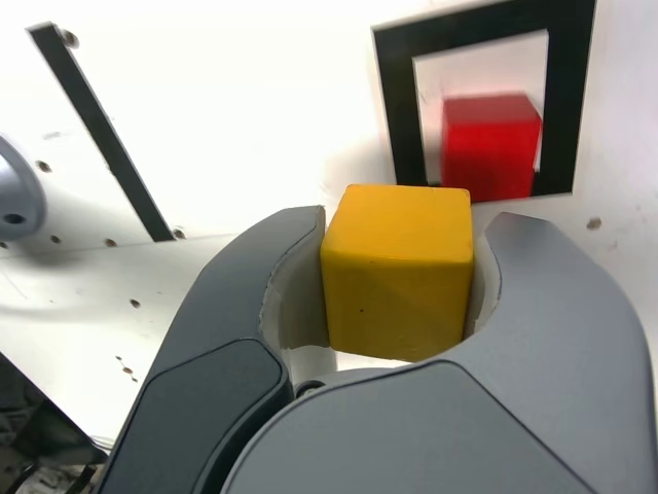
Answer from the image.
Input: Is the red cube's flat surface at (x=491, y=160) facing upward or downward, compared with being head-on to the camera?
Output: down
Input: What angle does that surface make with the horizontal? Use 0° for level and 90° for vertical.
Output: 4 degrees
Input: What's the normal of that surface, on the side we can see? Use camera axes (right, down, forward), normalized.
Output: (-0.18, 0.64, -0.75)
